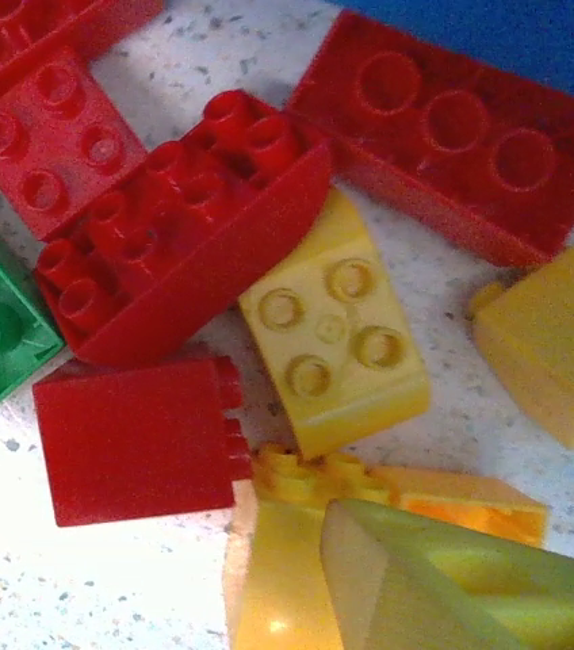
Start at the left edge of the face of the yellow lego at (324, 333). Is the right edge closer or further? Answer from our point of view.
Further
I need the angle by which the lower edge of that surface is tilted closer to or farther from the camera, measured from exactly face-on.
Farther by 5 degrees
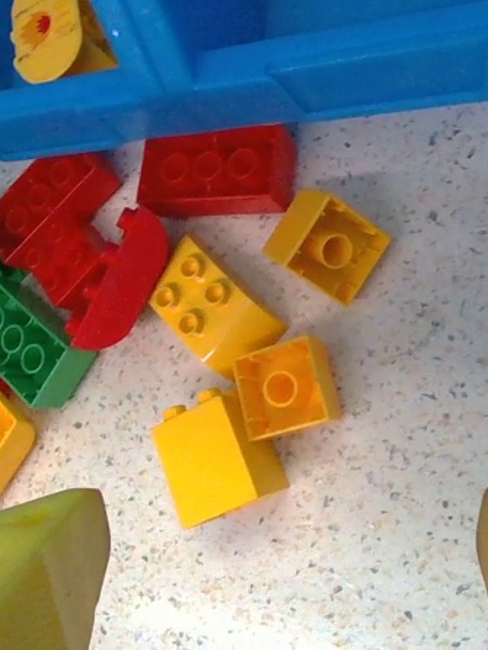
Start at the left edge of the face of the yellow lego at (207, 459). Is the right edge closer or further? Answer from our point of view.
Closer
